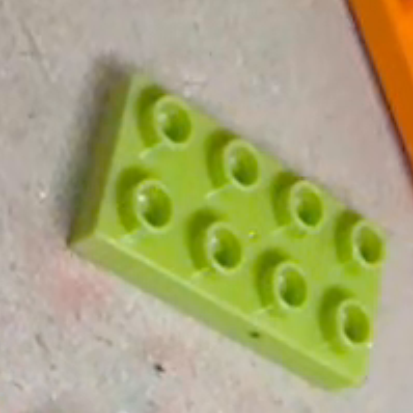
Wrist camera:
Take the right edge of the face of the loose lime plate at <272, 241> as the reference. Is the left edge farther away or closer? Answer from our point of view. closer
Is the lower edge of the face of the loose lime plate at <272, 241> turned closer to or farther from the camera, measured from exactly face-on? closer to the camera
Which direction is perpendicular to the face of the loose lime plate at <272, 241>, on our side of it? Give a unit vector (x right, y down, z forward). x=0.59, y=-0.25, z=-0.76
